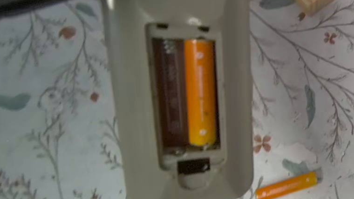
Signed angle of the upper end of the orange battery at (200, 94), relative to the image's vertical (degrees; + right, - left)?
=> -3
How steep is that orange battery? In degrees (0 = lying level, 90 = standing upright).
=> 35 degrees
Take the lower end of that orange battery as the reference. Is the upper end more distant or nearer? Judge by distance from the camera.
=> Nearer
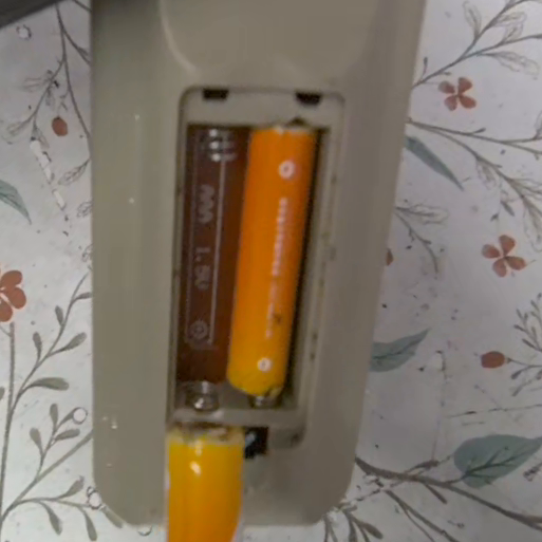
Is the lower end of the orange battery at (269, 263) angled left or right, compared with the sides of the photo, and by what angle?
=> 6 degrees left
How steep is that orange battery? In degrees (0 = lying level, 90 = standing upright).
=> 40 degrees
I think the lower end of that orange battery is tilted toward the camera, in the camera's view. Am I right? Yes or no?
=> No
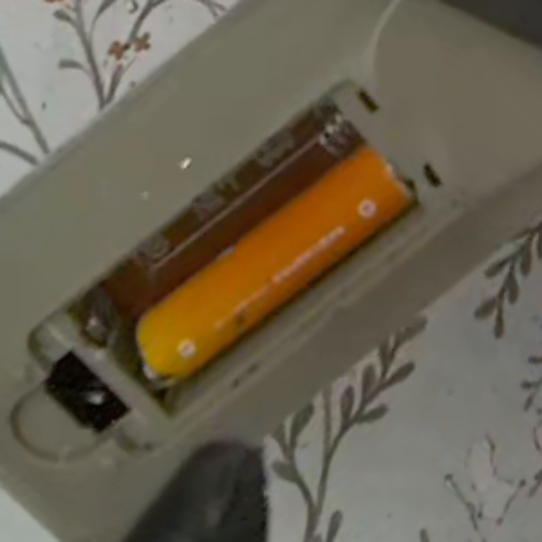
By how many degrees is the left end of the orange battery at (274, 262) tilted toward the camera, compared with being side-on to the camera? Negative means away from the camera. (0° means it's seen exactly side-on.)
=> -21
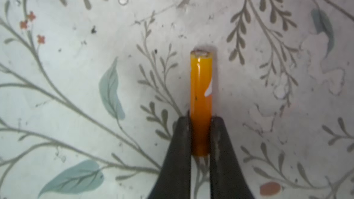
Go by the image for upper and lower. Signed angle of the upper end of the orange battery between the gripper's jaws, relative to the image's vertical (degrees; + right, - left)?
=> 1
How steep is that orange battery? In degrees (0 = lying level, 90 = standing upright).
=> 3 degrees
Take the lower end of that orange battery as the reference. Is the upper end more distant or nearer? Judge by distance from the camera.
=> Nearer
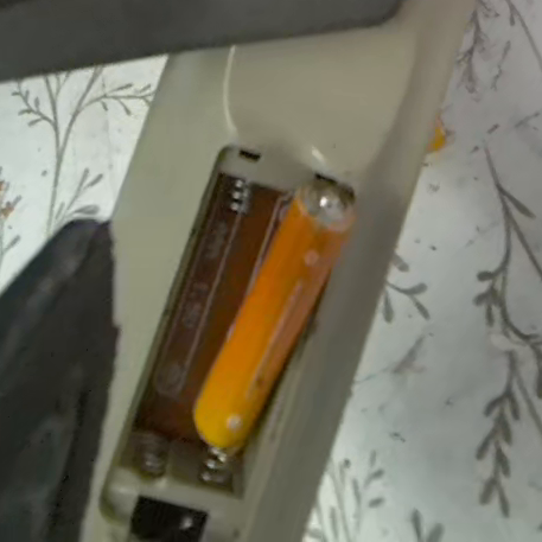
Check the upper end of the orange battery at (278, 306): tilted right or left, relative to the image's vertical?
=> Right
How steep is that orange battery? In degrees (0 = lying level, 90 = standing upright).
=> 28 degrees
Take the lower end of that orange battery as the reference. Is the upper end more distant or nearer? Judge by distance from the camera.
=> Nearer
